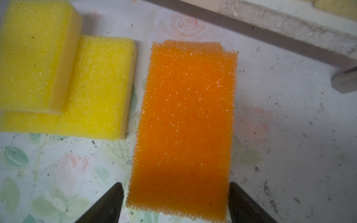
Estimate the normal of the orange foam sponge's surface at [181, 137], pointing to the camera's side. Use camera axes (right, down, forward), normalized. x=-0.04, y=-0.21, z=-0.98
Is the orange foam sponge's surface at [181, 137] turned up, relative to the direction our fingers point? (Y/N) Y
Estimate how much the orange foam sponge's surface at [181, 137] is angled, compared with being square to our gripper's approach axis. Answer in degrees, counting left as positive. 6
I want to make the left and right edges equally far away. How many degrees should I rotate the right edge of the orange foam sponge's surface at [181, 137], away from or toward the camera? Turn it away from the camera by 1 deg.
